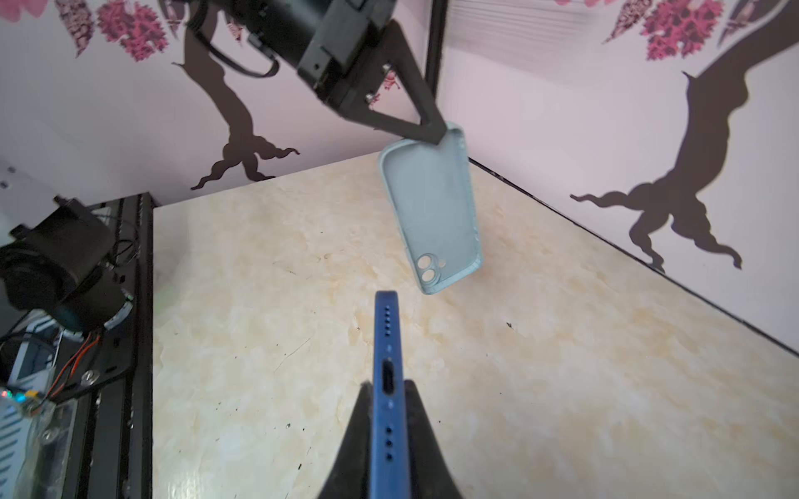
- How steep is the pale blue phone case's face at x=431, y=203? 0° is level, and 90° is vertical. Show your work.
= Normal (right, down, forward): x=0.28, y=0.49, z=-0.83
Up: x=0.06, y=-0.74, z=-0.67
Result: 78°.
